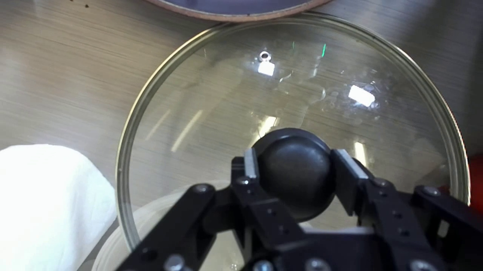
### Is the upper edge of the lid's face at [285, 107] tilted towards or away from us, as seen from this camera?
Towards

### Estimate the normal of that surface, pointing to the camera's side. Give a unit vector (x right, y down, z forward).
x=-0.09, y=0.41, z=-0.91

